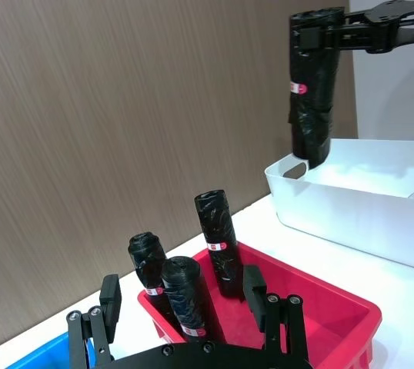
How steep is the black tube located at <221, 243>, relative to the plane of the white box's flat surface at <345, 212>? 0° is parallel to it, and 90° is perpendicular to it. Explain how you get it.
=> Ends: upper <210, 191>; lower <233, 300>
Axis, lower to upper (right, down, forward): (-0.20, -0.95, -0.25)
Other normal: (-0.75, 0.48, -0.47)
Result: 10 deg
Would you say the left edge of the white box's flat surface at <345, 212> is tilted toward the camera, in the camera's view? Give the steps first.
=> Normal (right, down, forward): (-0.75, 0.48, -0.47)
Result: nope
